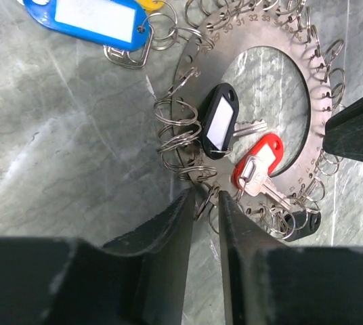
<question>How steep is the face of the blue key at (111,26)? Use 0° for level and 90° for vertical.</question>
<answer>2°</answer>
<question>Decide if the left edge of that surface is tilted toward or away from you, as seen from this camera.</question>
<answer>toward</answer>
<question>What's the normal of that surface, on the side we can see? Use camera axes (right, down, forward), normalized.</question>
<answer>(0.48, 0.11, -0.87)</answer>
